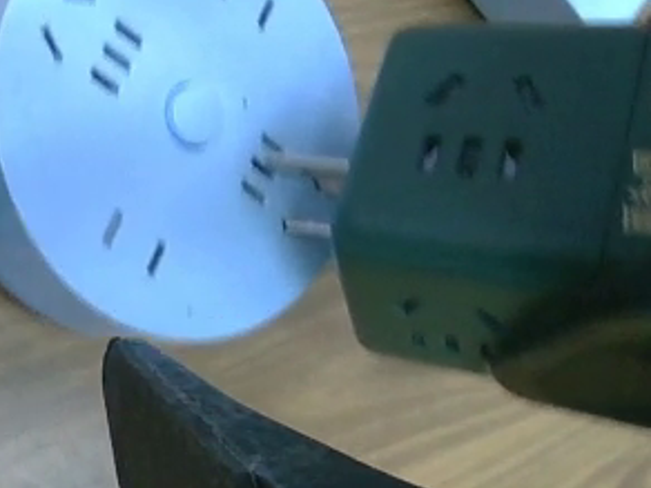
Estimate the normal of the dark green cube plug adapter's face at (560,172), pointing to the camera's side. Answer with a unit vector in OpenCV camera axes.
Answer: [-0.16, -0.49, -0.86]
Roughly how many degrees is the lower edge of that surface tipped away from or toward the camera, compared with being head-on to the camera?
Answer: 33° toward
